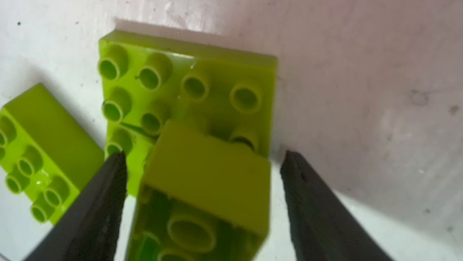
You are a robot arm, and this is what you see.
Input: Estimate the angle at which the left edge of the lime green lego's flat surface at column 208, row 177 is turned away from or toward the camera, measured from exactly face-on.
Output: Toward by 12°.
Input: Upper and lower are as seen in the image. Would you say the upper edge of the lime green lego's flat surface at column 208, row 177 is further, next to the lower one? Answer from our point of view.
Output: Yes.
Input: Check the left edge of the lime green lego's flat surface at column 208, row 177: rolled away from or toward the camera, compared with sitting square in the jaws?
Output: Toward.
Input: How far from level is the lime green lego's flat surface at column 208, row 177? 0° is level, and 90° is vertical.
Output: 74°.
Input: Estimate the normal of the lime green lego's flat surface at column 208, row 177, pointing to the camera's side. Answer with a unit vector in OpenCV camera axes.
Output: x=0.24, y=-0.50, z=-0.83
